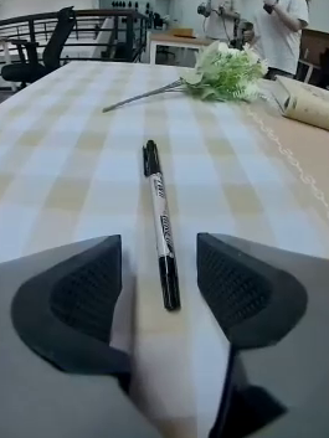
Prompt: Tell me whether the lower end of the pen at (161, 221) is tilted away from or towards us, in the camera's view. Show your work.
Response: Ends: lower (175, 310); upper (148, 140)
Axis, upper to lower (right, down, forward): x=0.15, y=0.86, z=-0.49
Result: Towards us.

